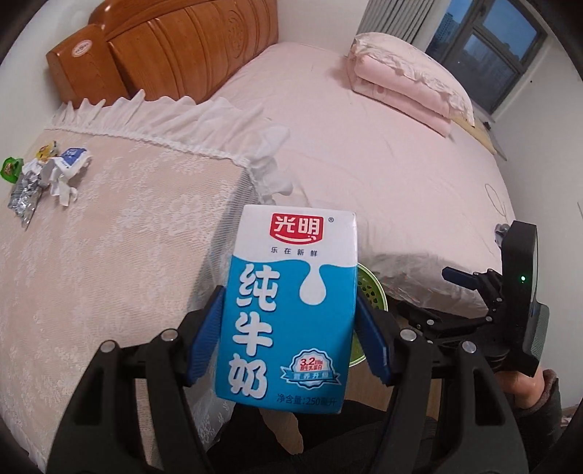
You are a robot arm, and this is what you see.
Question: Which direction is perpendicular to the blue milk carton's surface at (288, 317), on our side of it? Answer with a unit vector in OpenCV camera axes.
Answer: x=-0.04, y=-0.43, z=-0.90

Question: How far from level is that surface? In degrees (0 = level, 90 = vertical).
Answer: 13°.

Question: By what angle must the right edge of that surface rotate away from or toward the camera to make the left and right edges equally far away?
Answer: Turn it away from the camera by 3°.

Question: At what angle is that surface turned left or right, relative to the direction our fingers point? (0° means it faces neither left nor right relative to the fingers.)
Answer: Left by 5°.

